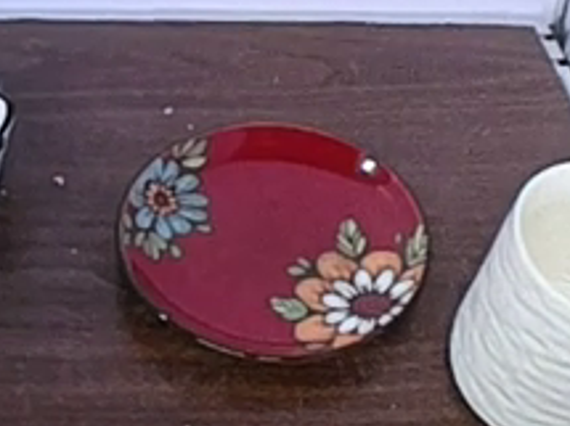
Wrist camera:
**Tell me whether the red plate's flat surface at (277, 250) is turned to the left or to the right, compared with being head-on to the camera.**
To the right

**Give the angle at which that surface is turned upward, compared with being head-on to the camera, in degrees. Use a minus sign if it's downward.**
43

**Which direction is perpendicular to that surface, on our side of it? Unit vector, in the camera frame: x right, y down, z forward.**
(0.12, -0.71, -0.70)

